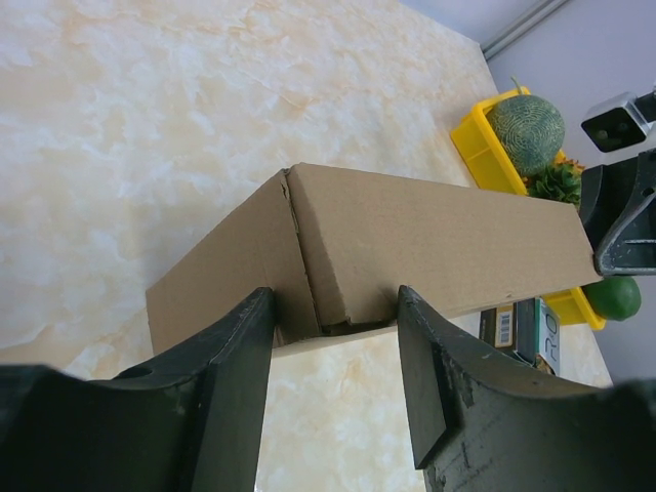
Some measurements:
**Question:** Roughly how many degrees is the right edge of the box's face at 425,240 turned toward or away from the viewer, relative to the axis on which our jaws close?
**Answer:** away from the viewer by 38°

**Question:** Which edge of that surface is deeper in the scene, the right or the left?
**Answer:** the right edge

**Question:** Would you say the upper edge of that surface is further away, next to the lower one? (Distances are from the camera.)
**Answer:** yes

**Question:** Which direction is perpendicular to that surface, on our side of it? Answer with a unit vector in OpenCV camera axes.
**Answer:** [0.59, -0.36, -0.72]

